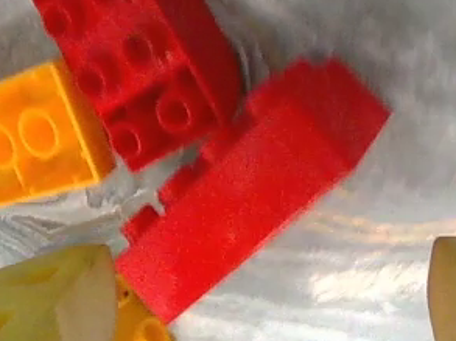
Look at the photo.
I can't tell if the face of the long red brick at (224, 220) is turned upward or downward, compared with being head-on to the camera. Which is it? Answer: Down
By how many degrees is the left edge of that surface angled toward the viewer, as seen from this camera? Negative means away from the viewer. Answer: -30
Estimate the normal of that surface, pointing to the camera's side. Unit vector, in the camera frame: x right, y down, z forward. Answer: [-0.43, 0.41, -0.80]
